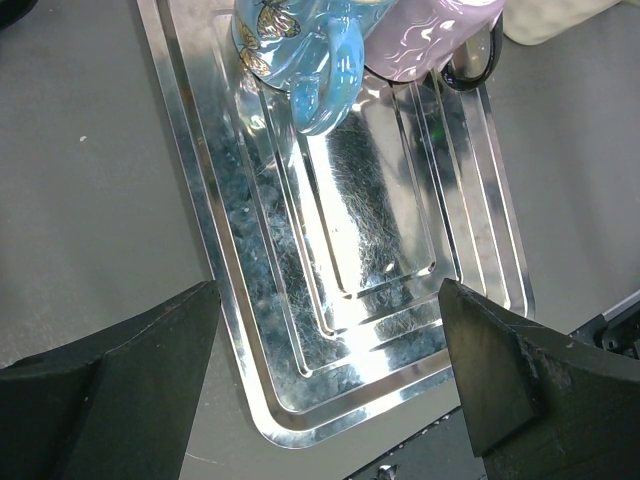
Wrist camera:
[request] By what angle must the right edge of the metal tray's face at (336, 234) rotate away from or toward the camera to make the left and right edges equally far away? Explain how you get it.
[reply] Normal (right, down, forward): x=0.34, y=-0.03, z=-0.94
Result: turn it toward the camera by 22 degrees
